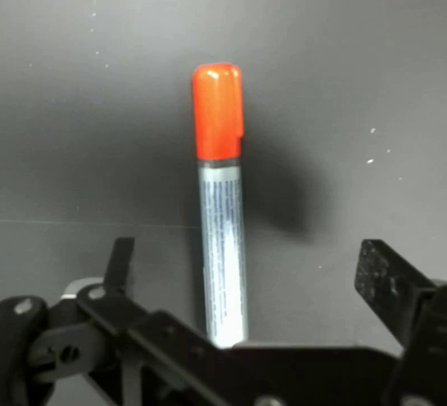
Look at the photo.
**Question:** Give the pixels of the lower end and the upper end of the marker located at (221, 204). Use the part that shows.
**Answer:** (227, 346) and (216, 63)

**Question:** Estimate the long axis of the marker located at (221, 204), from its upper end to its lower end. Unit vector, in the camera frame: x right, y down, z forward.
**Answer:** [0.04, 0.95, 0.31]

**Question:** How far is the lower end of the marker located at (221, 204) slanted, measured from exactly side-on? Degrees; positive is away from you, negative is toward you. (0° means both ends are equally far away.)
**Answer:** 20

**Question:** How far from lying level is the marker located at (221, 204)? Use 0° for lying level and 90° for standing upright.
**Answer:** 3 degrees

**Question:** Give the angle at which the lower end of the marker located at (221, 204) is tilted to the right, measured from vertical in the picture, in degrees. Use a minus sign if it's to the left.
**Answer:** 2

